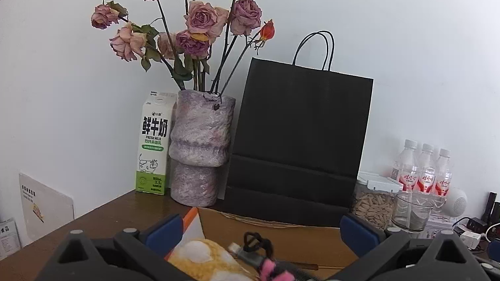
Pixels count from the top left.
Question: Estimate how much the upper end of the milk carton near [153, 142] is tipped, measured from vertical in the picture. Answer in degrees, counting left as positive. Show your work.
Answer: Ends: upper [159, 91]; lower [151, 193]
Result: -5

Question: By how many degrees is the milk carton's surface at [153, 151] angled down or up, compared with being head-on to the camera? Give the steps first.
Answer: Normal (right, down, forward): [0.11, 0.09, -0.99]
Result: Down by 8 deg.

